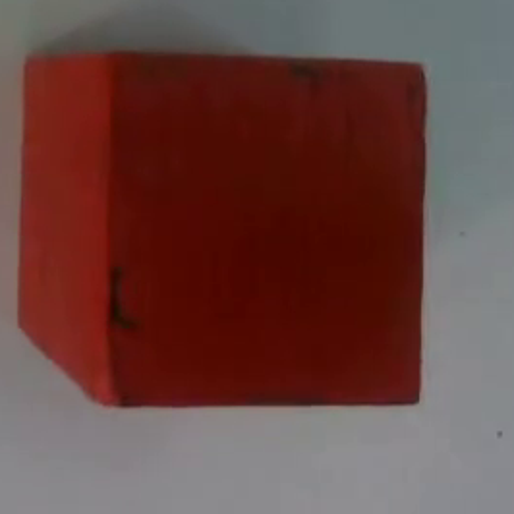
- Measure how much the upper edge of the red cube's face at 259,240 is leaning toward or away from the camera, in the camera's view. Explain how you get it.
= Normal (right, down, forward): [0.39, 0.11, -0.91]
Result: 6° toward the camera
